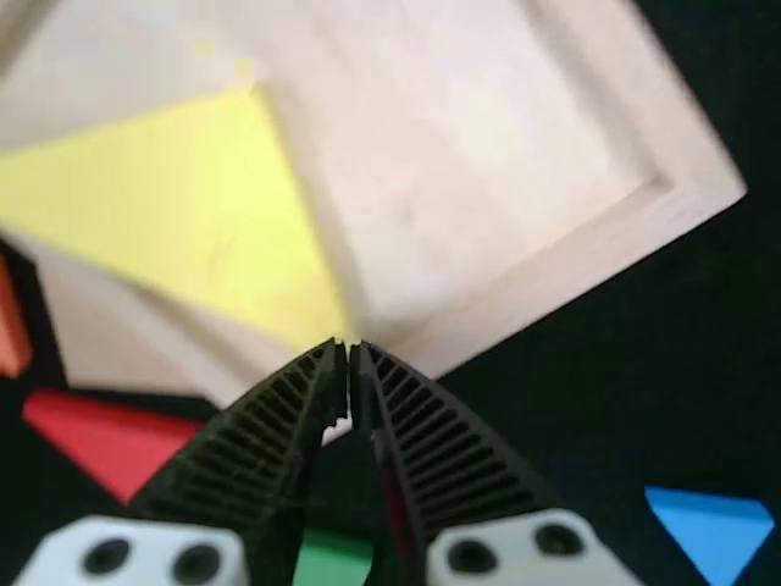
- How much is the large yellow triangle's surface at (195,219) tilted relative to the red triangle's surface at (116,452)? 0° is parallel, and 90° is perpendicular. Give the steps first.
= Normal (right, down, forward): [-0.01, 0.48, -0.88]
Other normal: [-0.03, 0.52, -0.85]
Result: 3°.
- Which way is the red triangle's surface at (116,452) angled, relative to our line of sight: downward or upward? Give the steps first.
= Normal (right, down, forward): [-0.03, 0.52, -0.85]
Result: Downward.
